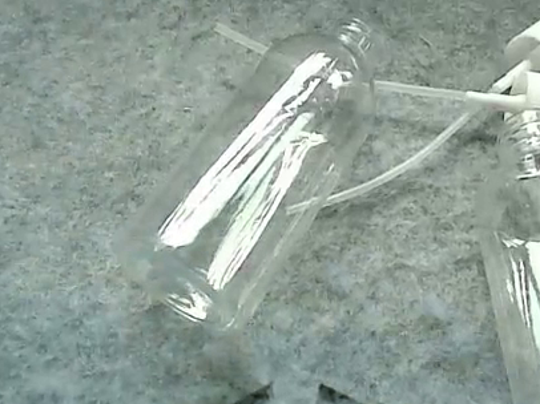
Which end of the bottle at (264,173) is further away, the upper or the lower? the upper end
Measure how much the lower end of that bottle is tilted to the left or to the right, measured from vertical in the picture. to the left by 29 degrees
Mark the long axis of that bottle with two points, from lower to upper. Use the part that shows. (183,317) and (352,15)
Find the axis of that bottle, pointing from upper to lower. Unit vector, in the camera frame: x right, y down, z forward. [-0.44, 0.78, -0.44]
